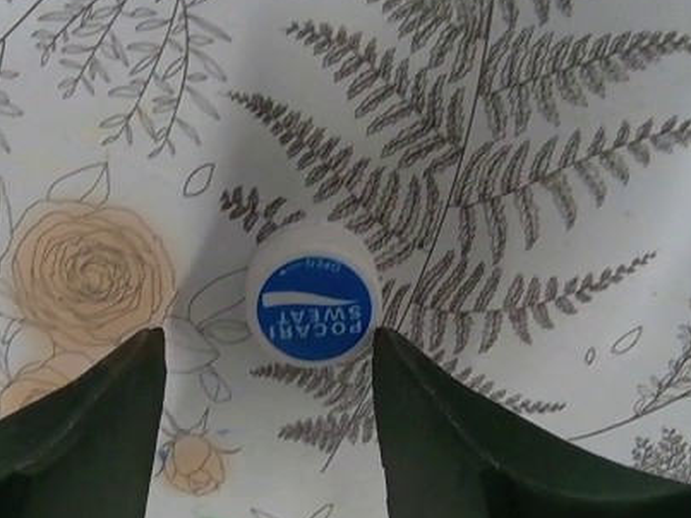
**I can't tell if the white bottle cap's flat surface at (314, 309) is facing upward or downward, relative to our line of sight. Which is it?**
down

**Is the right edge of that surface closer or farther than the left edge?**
farther

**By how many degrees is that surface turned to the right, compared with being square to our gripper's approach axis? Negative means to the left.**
6

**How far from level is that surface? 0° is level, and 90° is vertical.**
8°

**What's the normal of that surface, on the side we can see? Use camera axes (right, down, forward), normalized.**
[0.19, 0.27, -0.94]

